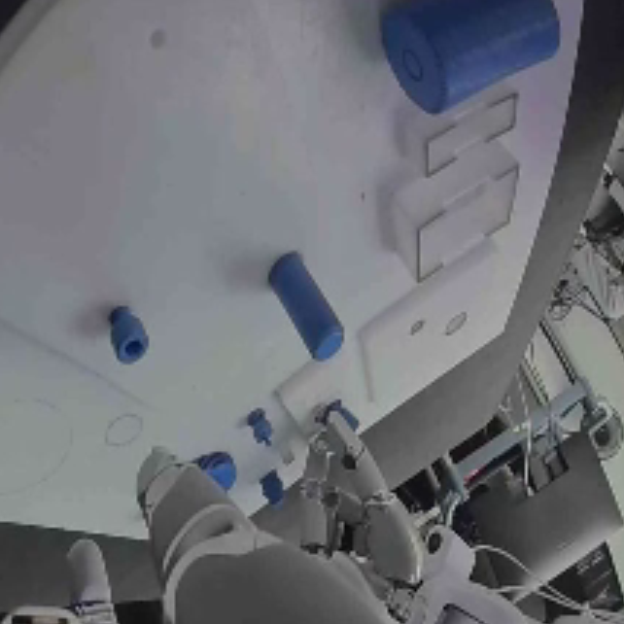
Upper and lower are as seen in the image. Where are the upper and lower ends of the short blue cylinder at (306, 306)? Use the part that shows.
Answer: (278, 260) and (333, 353)
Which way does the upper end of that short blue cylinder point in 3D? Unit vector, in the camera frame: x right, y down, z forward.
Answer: (-0.51, -0.71, 0.48)
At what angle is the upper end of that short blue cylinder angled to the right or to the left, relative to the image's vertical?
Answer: 31 deg to the left
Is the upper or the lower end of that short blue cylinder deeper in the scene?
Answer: The upper end
